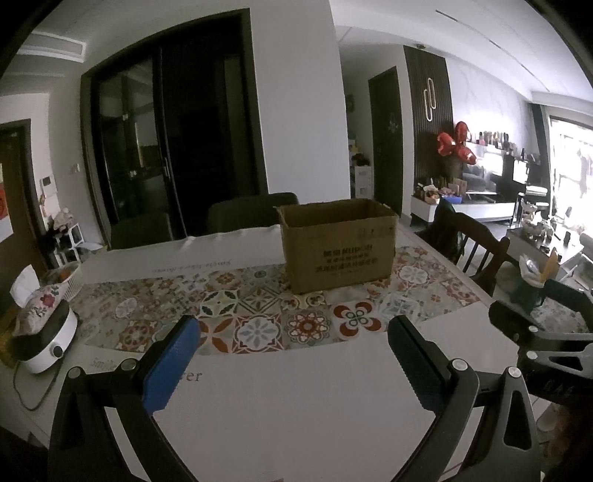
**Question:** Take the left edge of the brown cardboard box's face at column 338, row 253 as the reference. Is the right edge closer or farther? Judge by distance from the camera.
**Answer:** Farther

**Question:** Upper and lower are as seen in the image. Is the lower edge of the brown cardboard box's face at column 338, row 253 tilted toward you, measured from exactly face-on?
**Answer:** No

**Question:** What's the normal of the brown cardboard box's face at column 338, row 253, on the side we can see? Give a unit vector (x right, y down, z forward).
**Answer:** [0.14, 0.43, -0.89]

